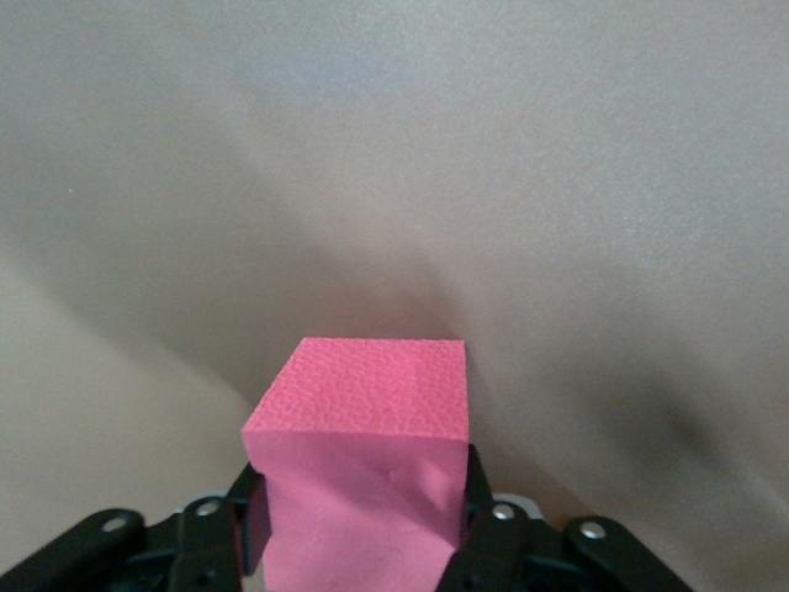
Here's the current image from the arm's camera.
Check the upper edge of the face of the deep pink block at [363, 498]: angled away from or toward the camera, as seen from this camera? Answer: toward
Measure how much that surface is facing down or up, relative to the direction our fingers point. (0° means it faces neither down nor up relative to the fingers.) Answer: down by 16 degrees
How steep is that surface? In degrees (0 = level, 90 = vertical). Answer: 4 degrees
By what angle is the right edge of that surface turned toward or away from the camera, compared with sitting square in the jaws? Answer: toward by 4 degrees
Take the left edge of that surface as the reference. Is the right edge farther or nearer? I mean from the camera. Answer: nearer
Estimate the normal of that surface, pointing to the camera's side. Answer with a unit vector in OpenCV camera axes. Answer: (-0.08, 0.36, -0.93)
